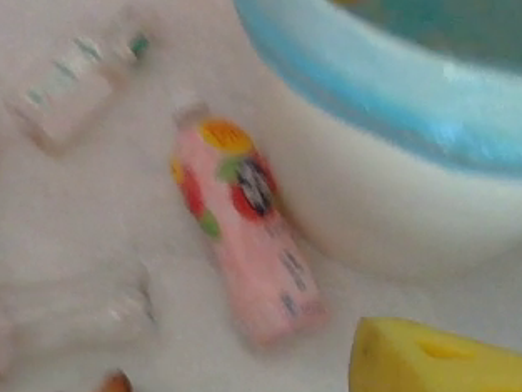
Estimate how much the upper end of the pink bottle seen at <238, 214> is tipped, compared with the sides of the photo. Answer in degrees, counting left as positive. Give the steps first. Ends: upper <187, 101>; lower <292, 335>
Result: 24
